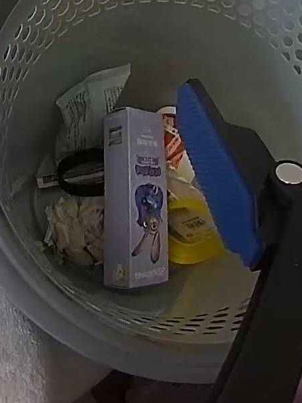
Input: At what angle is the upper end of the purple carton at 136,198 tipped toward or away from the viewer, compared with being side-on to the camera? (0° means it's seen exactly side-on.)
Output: Away by 6°.
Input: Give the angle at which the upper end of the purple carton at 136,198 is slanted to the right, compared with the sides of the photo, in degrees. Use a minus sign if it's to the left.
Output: 0
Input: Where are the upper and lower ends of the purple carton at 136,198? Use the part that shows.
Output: 134,107 and 135,288
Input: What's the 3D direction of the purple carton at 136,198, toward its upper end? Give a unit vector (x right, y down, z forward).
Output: (-0.04, -1.00, 0.09)
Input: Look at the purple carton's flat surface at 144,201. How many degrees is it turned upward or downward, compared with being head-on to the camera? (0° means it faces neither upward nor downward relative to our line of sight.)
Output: Up by 8°.
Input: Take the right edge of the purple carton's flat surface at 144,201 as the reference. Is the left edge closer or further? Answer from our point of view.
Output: Closer.
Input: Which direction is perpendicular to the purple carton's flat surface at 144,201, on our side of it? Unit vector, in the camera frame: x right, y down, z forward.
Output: (0.64, -0.11, -0.76)
